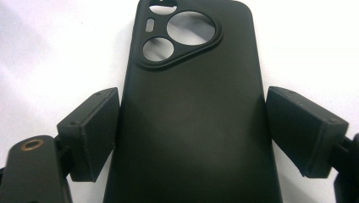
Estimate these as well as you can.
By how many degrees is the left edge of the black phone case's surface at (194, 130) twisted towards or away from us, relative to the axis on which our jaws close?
away from us by 1°
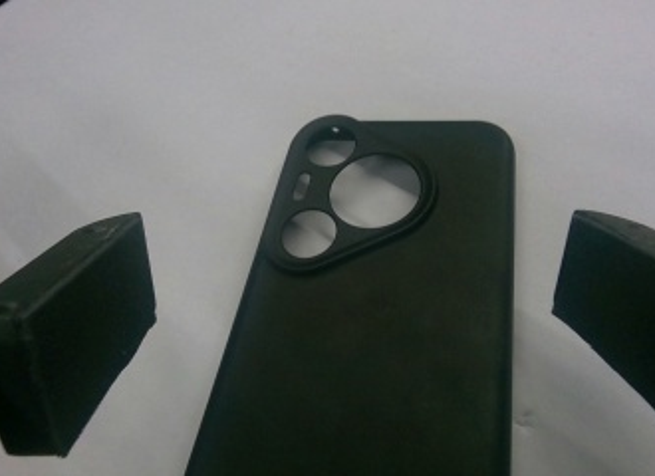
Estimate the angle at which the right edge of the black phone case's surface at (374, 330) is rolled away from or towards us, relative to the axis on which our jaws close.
towards us by 14°
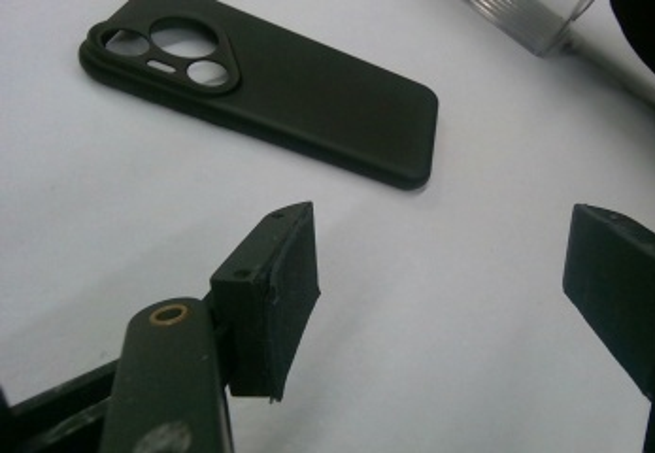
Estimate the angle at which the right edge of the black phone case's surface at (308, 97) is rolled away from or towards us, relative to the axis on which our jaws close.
away from us by 21°
